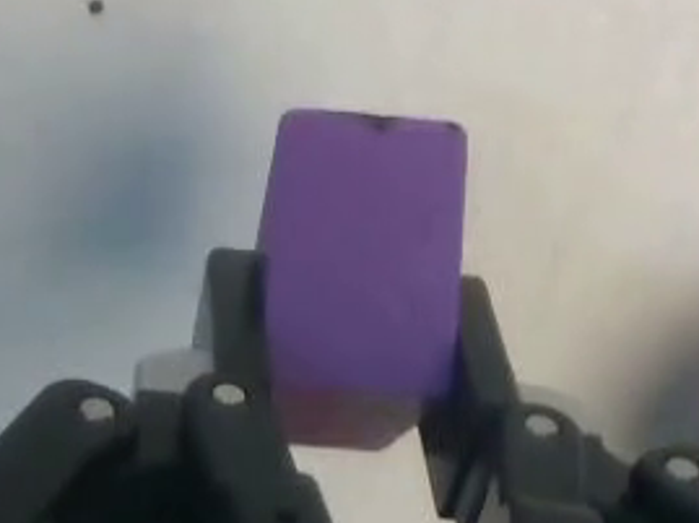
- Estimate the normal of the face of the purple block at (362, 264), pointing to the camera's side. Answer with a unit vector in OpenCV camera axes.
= [0.16, -0.37, -0.91]
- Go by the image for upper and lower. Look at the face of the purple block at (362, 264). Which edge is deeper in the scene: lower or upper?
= The upper edge.
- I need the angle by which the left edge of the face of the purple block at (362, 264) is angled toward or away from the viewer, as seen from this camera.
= Toward the viewer by 10°.
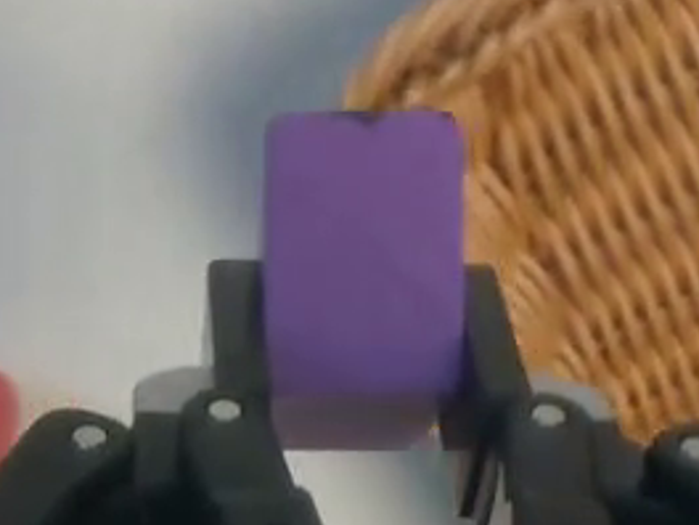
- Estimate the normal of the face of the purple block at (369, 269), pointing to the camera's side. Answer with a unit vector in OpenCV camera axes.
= [0.12, -0.27, -0.95]
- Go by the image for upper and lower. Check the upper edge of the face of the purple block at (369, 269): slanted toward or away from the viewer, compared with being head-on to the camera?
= Away from the viewer.
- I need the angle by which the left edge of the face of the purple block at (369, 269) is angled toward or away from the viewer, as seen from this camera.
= Toward the viewer by 8°.
